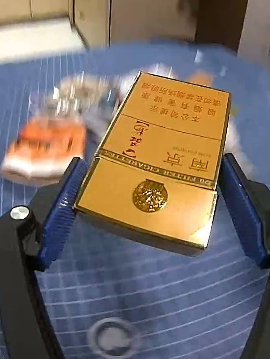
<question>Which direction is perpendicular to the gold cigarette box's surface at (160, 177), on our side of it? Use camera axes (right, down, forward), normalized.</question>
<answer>[-0.03, -0.45, -0.89]</answer>
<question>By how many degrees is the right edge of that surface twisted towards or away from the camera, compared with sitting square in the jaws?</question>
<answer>1 deg away</answer>
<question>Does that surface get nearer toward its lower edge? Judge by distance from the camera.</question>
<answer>Yes</answer>
